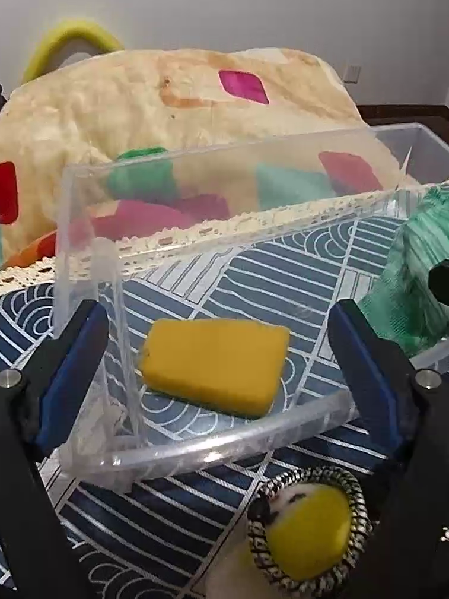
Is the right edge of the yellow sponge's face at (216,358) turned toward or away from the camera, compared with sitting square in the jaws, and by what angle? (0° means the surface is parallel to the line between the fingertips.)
away by 1 degree
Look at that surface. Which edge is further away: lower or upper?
upper
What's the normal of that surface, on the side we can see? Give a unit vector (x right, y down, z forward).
x=0.04, y=-0.52, z=-0.85
